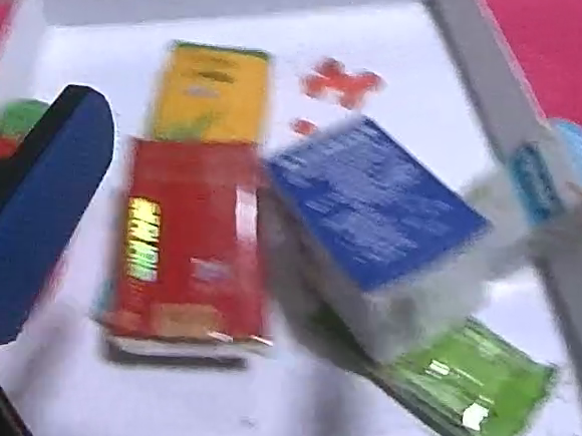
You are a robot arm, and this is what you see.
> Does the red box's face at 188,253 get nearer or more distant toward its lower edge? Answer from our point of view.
Nearer.
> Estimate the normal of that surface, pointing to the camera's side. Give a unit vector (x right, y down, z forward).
[0.05, -0.45, -0.89]
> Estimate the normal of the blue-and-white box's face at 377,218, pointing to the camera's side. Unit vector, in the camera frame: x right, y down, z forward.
[-0.15, -0.63, -0.76]
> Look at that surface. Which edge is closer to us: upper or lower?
The lower edge.
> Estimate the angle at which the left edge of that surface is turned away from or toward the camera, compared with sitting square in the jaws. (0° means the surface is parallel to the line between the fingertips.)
Away from the camera by 5 degrees.
